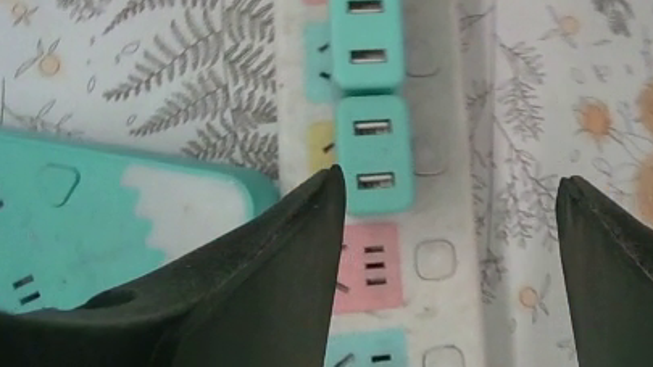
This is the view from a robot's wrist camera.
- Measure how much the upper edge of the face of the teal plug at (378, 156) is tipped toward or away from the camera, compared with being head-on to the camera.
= away from the camera by 4°
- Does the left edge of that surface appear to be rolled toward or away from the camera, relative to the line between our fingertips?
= toward the camera
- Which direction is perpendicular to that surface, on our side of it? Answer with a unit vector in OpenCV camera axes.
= (-0.05, -0.03, -1.00)
